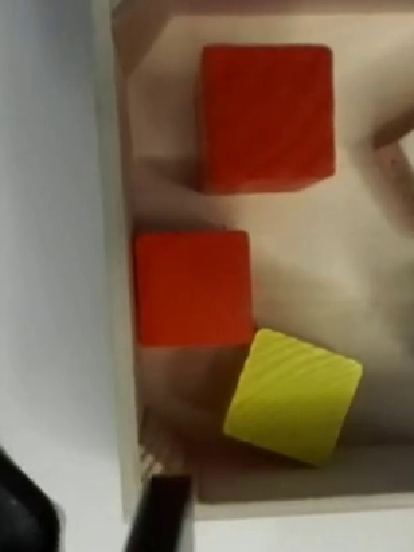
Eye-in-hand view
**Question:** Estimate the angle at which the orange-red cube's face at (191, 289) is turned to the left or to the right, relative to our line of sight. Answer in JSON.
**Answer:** {"direction": "right", "degrees": 6}

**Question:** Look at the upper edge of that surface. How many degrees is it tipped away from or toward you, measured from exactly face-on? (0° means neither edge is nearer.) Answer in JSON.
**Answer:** {"direction": "toward", "degrees": 2}

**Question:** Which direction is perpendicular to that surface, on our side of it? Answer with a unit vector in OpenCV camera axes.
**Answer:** (0.12, 0.01, -0.99)

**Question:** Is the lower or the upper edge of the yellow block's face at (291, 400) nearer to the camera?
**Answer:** The upper edge.

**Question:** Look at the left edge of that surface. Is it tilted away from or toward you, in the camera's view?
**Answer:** Toward.

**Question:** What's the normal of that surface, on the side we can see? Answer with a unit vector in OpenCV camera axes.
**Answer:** (0.08, 0.08, -0.99)

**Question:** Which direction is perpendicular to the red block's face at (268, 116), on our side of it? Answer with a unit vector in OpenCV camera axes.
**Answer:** (-0.05, 0.15, -0.99)

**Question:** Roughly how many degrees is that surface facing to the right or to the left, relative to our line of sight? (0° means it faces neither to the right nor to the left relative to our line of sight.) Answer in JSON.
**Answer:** {"direction": "none", "degrees": 0}

